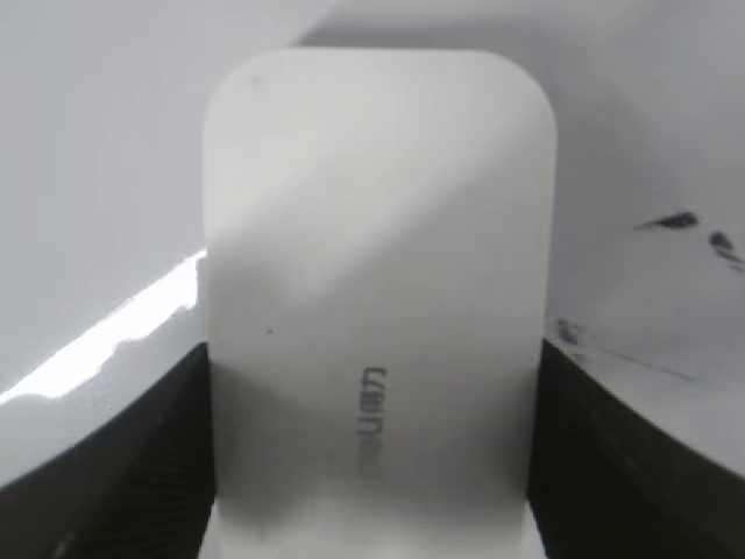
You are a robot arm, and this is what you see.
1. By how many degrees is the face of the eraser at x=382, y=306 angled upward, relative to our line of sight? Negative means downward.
-12
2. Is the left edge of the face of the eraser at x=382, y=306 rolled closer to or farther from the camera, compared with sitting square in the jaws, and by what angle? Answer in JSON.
{"direction": "farther", "degrees": 3}
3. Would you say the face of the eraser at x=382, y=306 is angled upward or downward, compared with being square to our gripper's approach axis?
Up
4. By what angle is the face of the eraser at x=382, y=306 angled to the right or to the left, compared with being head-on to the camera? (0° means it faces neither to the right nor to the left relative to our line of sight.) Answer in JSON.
{"direction": "none", "degrees": 0}
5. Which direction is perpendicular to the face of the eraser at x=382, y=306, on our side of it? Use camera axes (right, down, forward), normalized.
x=-0.02, y=0.16, z=-0.99
